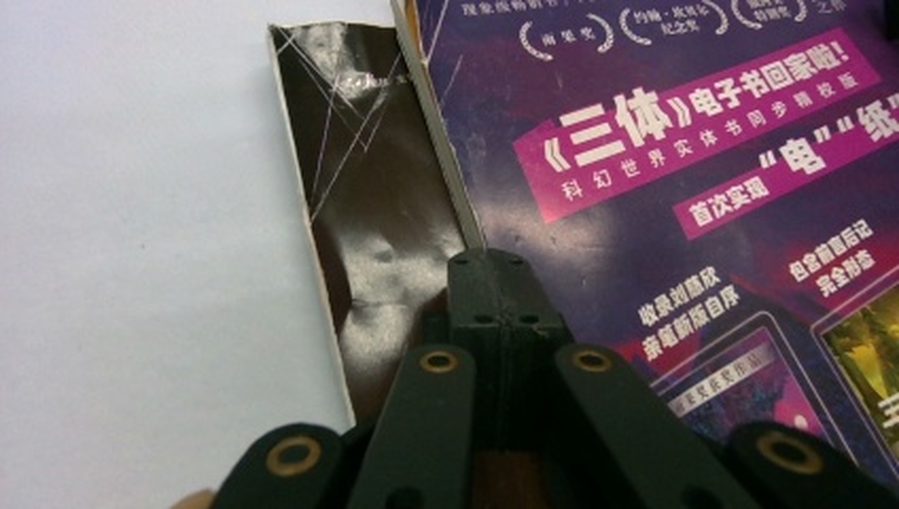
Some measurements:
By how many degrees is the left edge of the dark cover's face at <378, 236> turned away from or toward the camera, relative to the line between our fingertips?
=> 10 deg toward the camera
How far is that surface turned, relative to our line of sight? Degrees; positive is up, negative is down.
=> 20
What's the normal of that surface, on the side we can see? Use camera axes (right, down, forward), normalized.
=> x=0.17, y=-0.31, z=-0.94
